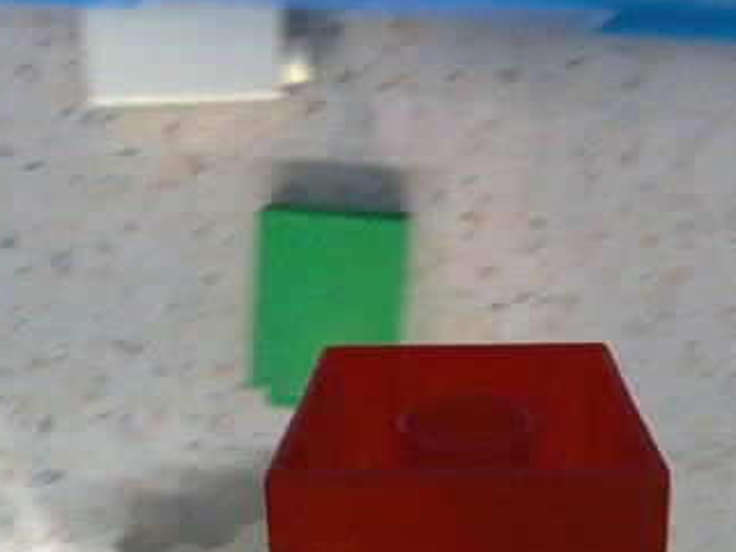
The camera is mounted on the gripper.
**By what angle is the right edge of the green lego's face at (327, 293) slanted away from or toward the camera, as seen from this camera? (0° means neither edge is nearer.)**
4° toward.

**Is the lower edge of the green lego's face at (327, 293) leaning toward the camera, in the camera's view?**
No.

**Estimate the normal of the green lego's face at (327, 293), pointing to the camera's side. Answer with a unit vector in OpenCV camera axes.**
(-0.02, 0.16, -0.99)

